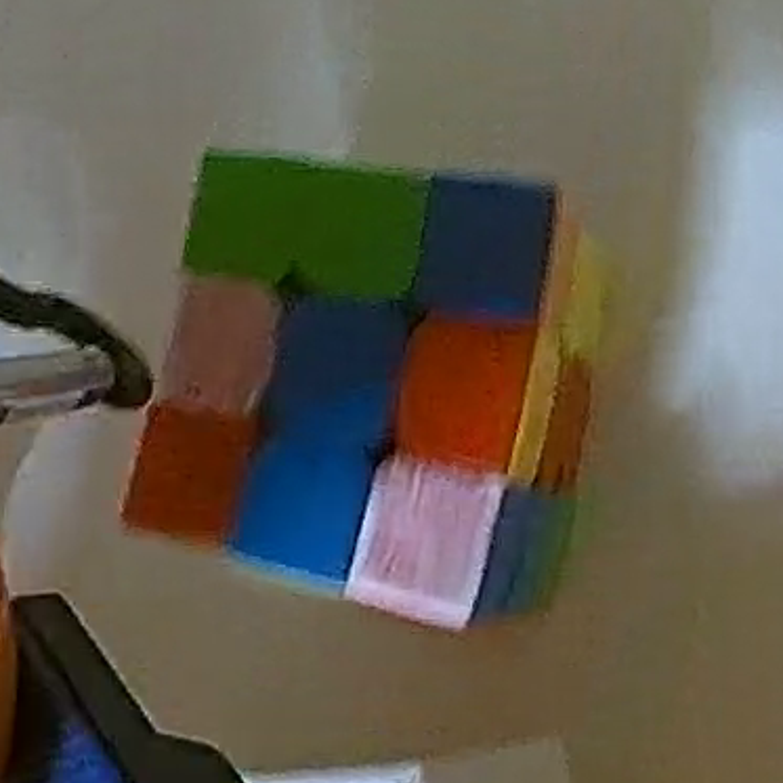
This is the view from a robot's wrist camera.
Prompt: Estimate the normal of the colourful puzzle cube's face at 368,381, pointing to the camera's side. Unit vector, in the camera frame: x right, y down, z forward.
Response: x=-0.28, y=-0.13, z=-0.95

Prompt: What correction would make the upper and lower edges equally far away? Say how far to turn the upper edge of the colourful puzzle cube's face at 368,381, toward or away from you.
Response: Turn it 8 degrees toward me.

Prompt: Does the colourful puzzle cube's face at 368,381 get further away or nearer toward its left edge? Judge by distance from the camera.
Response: Further away.

